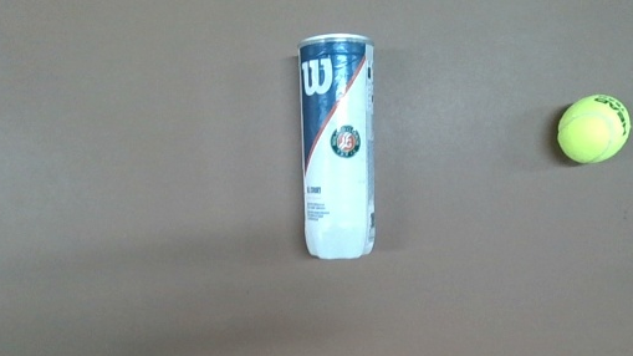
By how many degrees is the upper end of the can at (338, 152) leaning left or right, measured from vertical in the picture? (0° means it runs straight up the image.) 1 deg left
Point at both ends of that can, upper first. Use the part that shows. (336, 34) and (340, 258)
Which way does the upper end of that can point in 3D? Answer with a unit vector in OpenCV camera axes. [-0.03, -1.00, -0.01]
